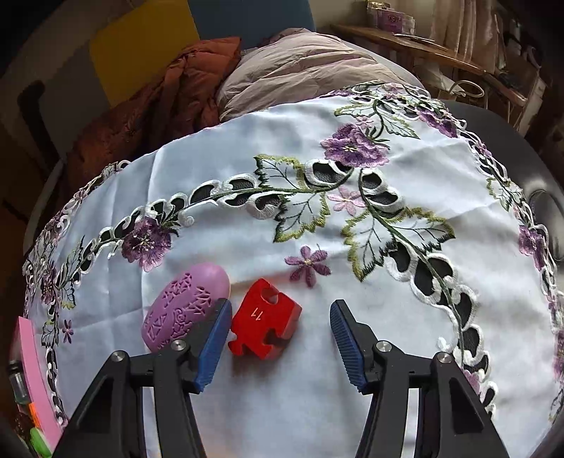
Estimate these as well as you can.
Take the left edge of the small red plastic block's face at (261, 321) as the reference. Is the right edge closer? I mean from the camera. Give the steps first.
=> Normal (right, down, forward): (-0.14, -0.48, -0.87)
Result: yep
